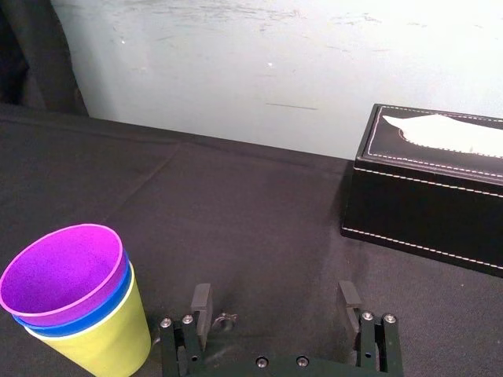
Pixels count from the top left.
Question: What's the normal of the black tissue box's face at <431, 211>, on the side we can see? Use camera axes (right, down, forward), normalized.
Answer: [-0.41, 0.58, -0.70]

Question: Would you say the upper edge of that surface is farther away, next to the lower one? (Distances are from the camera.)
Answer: no

